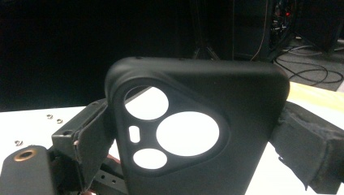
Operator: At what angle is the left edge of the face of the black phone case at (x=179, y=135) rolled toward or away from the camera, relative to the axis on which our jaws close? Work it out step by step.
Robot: Normal (right, down, forward): x=0.02, y=0.43, z=-0.90
Line between the fingertips: x=1.00, y=0.01, z=0.01
Result: 1 deg toward the camera
